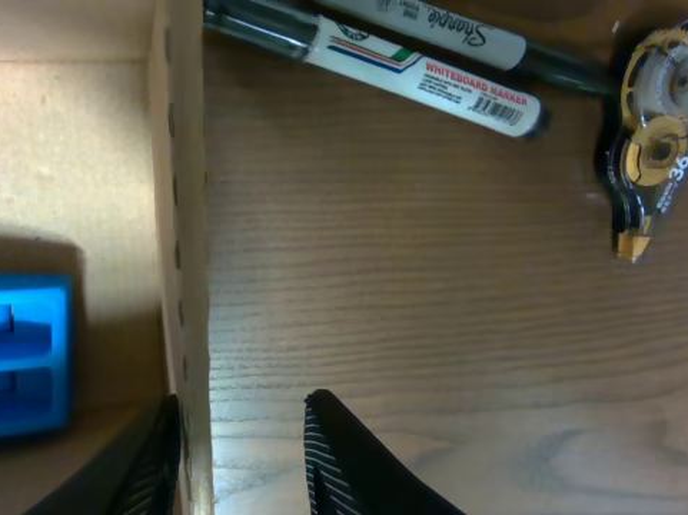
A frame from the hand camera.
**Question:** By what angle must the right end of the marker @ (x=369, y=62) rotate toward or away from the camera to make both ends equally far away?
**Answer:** Turn it toward the camera by 24 degrees.

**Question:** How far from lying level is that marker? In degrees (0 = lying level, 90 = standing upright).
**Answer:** 2 degrees.

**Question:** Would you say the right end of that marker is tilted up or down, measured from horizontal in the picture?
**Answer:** Down.

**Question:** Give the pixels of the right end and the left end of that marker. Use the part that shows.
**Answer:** (x=547, y=121) and (x=204, y=9)

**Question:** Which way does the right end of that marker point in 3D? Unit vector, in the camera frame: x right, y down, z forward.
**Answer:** x=0.89, y=0.20, z=0.42

